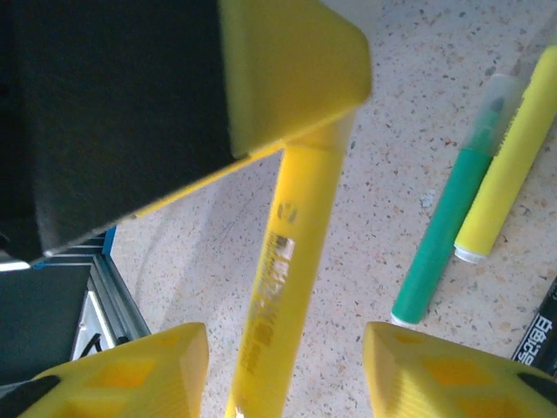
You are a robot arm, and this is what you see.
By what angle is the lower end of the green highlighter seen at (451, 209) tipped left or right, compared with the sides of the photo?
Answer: 23° left
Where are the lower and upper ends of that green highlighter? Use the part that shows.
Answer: (400, 326) and (508, 76)
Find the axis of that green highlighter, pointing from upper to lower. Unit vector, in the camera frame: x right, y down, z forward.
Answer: (-0.30, 0.93, 0.21)
